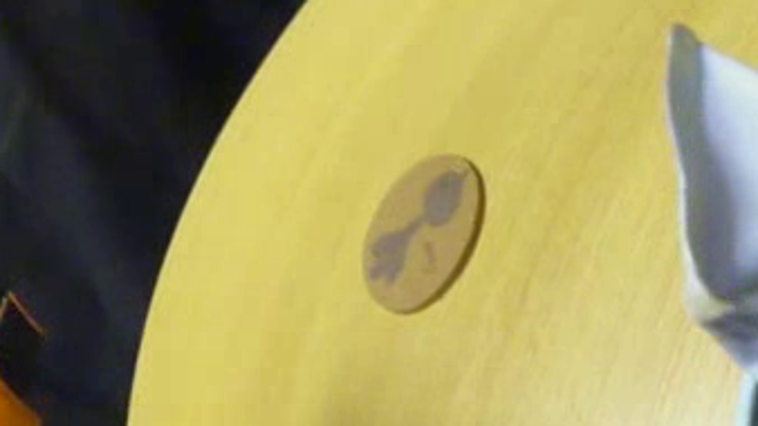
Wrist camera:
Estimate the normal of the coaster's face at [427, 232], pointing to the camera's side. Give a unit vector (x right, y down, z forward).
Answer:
x=-0.75, y=-0.39, z=-0.54
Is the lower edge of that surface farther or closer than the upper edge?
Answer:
Closer
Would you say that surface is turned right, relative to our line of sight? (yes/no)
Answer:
No
